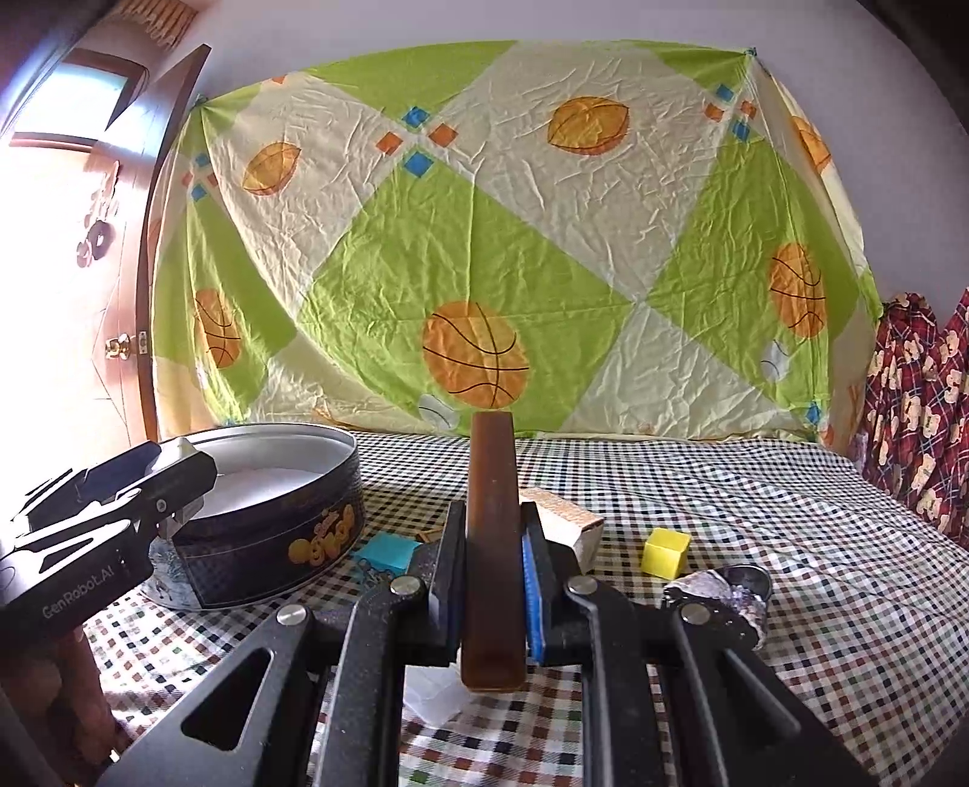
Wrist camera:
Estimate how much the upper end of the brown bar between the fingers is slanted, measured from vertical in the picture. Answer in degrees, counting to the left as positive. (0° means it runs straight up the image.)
1

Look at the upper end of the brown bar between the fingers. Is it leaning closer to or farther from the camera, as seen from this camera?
farther from the camera

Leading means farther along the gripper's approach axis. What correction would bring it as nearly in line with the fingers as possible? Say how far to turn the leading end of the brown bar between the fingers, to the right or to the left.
turn it to the right by 1°

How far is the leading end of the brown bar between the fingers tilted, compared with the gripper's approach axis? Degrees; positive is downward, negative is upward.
-27

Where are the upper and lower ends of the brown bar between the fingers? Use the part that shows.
x=489, y=411 and x=494, y=691

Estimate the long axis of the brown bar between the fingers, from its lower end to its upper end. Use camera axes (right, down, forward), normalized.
(0.00, -0.62, 0.78)

